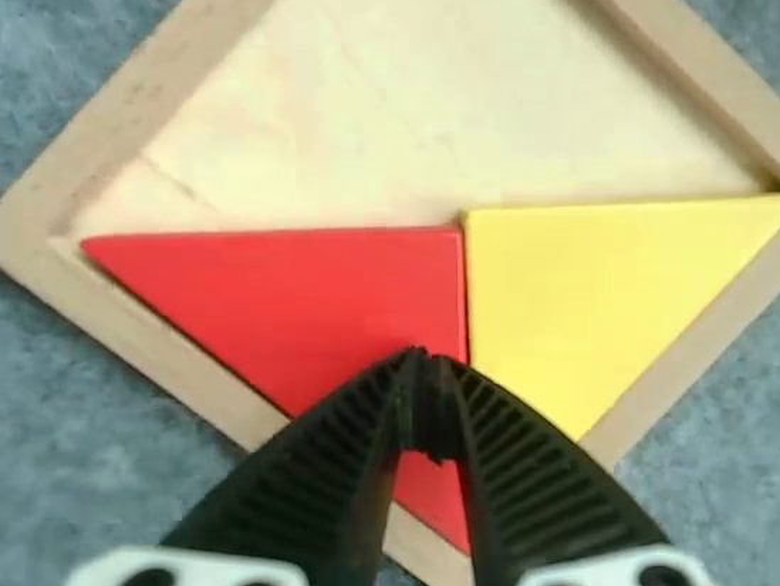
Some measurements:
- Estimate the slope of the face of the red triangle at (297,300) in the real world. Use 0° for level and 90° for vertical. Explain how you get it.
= Normal (right, down, forward): [-0.02, 0.23, -0.97]
Up: [-0.03, 0.21, -0.98]
Result: 1°
